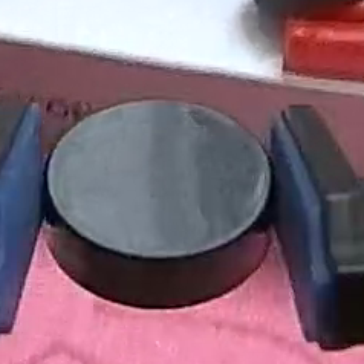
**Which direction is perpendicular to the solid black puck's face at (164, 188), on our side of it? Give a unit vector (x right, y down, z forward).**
(-0.01, -0.69, -0.72)

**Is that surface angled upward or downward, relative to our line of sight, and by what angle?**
Up by 44 degrees

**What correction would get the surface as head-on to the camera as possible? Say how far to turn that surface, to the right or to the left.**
Turn it right by 2 degrees

